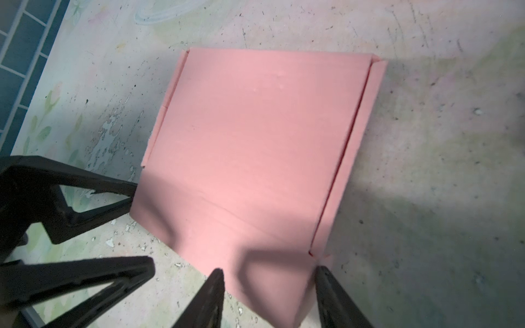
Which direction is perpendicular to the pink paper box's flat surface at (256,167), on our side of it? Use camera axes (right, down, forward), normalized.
x=-0.41, y=-0.21, z=-0.89
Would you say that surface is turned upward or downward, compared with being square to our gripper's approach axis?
upward
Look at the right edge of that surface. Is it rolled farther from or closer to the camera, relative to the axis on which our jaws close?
closer to the camera
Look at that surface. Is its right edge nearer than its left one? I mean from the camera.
yes
